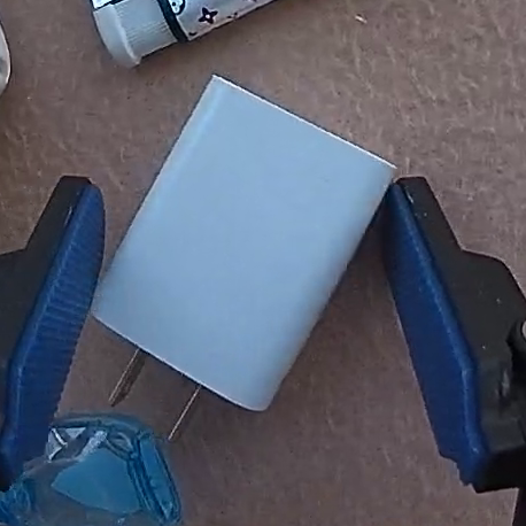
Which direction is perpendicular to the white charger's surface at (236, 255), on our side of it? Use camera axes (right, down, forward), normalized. [-0.11, 0.04, -0.99]
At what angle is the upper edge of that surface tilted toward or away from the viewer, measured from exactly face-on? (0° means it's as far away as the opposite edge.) 2° toward.
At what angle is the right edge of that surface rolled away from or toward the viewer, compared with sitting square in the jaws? 9° toward.
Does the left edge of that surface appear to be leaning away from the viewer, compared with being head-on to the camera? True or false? True.
